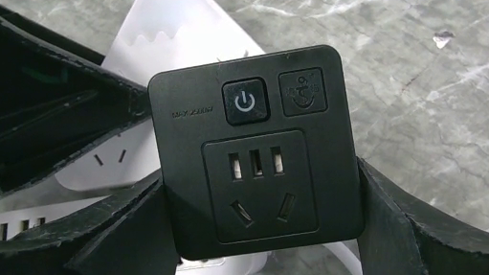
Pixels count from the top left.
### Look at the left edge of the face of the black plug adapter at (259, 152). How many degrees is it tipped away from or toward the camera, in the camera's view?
3 deg away from the camera.

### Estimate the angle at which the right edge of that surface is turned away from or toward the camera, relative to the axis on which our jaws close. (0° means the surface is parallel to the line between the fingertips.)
1 deg away from the camera.

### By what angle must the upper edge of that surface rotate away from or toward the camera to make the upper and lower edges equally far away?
Turn it 4 deg away from the camera.

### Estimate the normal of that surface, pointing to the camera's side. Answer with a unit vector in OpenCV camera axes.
x=-0.09, y=0.03, z=-1.00

